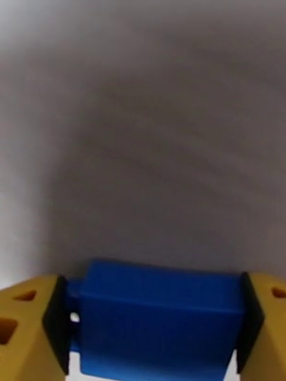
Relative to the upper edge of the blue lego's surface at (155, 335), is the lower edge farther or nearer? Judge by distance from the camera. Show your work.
Normal (right, down, forward): x=-0.13, y=0.34, z=-0.93
Result: farther
